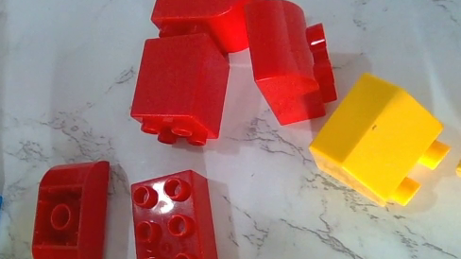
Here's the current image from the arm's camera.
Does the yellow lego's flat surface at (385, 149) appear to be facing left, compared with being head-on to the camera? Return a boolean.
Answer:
False
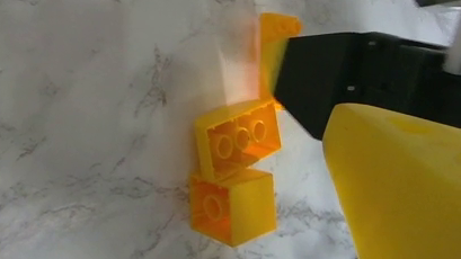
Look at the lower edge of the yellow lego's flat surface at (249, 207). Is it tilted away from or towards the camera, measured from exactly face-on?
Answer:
Away.
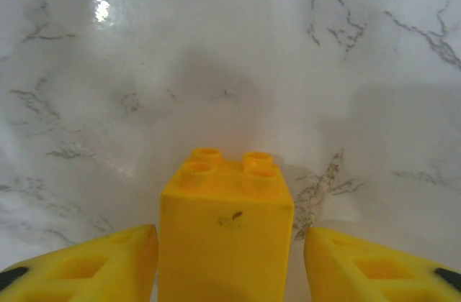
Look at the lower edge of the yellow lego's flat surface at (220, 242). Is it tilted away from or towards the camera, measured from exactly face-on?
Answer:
Away.
